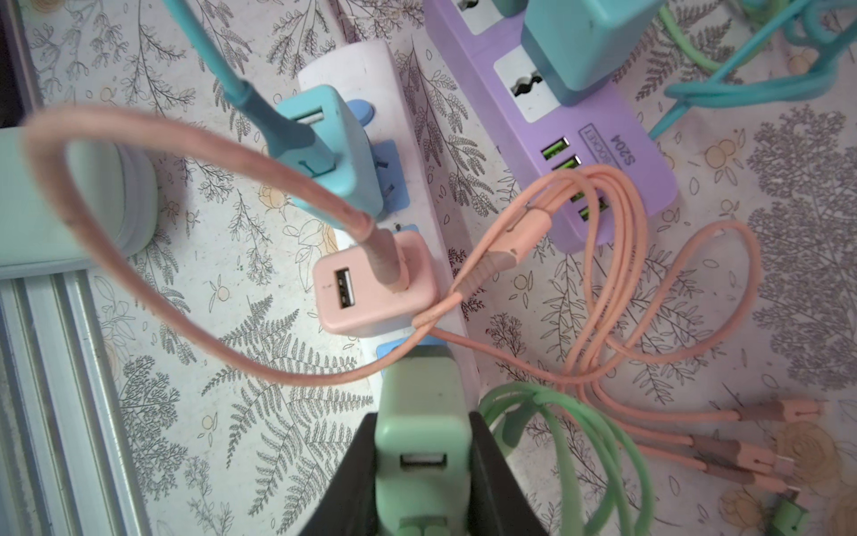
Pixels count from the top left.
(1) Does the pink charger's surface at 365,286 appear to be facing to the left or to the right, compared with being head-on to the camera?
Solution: Left
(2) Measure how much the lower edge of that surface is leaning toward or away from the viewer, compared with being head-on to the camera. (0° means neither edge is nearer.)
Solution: Toward by 5°
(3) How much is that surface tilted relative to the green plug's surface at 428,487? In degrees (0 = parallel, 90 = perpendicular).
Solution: 20°
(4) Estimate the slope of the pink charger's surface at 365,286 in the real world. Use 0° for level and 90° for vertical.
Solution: 6°
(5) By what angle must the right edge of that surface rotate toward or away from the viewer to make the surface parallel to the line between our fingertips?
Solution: Turn it away from the viewer by 10°
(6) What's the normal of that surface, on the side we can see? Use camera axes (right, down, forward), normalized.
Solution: x=-0.15, y=-0.14, z=-0.98
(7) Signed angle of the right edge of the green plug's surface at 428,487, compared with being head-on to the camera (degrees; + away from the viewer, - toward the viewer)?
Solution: 3
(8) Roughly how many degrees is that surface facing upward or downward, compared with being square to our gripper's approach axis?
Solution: Up by 20°
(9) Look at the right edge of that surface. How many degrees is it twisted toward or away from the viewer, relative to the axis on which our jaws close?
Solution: Away by 1°
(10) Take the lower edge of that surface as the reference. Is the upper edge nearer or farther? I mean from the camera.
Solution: Nearer
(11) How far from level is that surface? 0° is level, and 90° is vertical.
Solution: 13°
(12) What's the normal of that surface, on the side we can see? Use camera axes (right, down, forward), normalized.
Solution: x=0.04, y=0.14, z=-0.99
